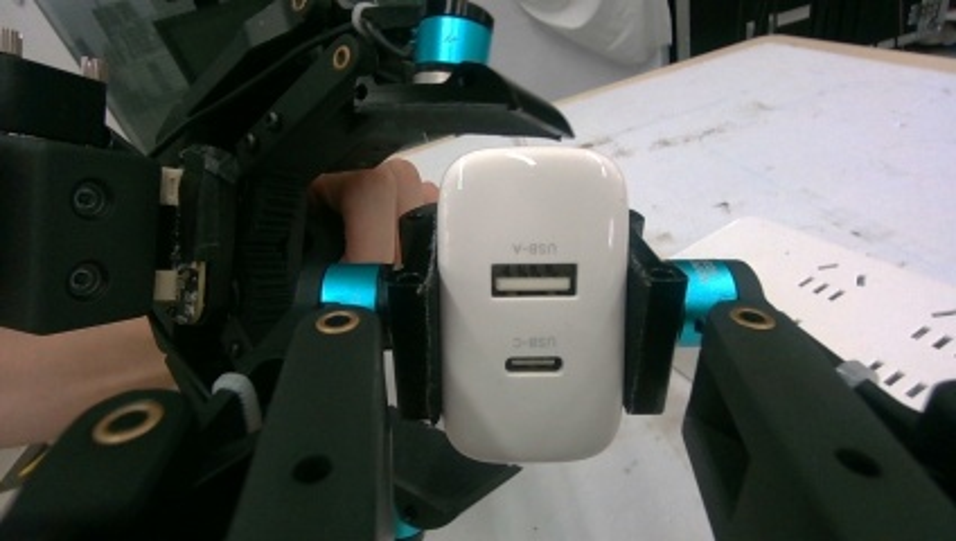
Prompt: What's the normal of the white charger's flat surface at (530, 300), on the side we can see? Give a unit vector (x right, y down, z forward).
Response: (-0.03, 0.11, -0.99)

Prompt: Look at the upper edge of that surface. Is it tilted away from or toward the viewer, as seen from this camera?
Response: Toward.

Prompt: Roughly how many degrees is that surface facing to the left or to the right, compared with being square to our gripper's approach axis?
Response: 2° left.

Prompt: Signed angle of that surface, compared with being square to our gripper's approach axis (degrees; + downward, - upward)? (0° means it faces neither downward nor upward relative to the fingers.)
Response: -12

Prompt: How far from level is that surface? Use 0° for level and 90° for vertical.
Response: 63°.

